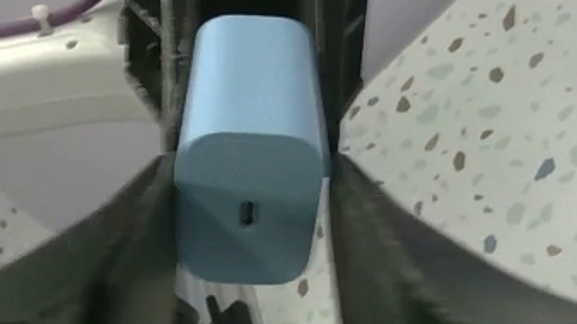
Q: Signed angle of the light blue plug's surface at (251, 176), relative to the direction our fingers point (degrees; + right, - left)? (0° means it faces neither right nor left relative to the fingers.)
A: 0
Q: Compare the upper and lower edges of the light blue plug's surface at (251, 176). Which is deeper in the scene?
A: The lower edge.
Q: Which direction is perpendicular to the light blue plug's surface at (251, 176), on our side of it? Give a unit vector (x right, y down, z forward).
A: x=0.02, y=0.66, z=-0.75
